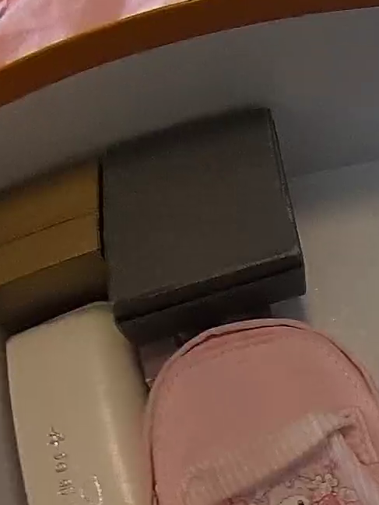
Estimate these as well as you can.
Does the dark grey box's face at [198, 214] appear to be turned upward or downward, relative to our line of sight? up
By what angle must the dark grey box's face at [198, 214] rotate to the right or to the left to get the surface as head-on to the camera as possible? turn it right by 14 degrees
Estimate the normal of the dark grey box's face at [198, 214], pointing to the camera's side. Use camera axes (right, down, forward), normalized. (-0.22, -0.49, -0.84)
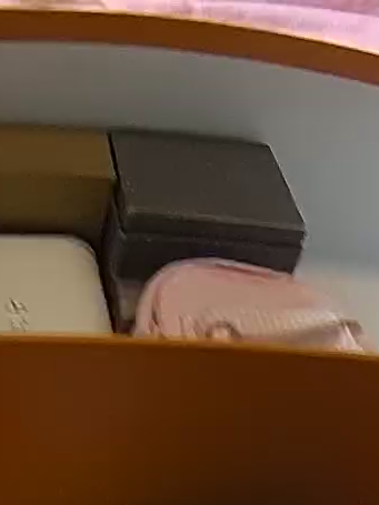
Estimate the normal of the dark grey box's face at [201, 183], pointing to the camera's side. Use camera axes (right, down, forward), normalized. (0.23, -0.78, -0.58)
